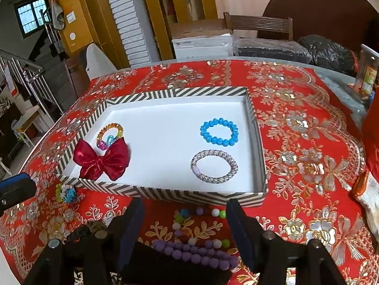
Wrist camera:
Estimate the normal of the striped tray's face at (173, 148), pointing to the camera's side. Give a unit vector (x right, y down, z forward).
x=-0.16, y=-0.70, z=-0.70
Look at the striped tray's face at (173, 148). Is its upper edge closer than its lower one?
Nope.
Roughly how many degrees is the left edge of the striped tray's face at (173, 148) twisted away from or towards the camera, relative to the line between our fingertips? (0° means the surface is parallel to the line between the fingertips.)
11 deg away.
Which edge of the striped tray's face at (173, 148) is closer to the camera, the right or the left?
Right.
